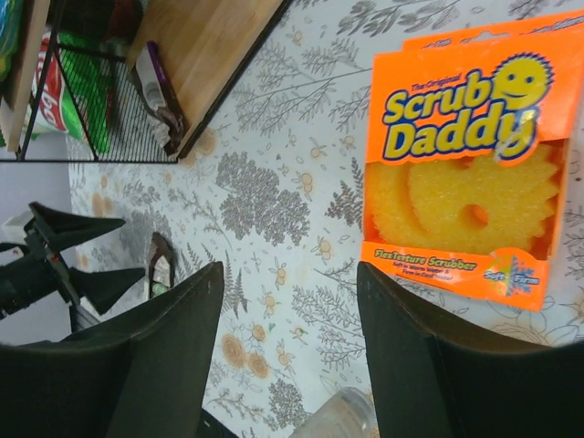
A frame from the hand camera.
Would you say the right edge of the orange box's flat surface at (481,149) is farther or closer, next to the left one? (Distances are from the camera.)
closer

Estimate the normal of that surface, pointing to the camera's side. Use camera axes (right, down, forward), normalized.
(-0.64, 0.17, -0.75)

